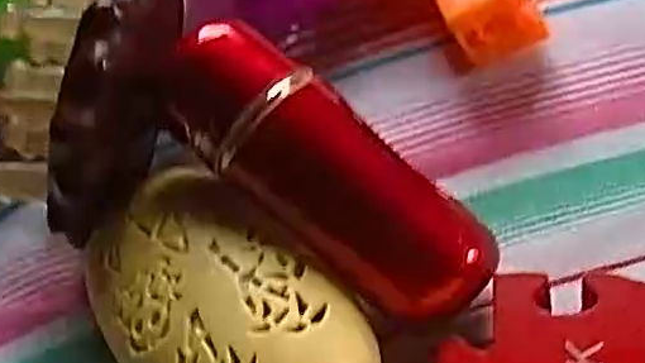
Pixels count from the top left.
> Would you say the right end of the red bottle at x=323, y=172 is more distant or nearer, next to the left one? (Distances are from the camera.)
nearer
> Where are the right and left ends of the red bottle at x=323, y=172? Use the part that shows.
x=462, y=309 and x=181, y=41
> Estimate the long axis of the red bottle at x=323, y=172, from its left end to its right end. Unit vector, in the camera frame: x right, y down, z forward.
[0.70, 0.69, -0.20]
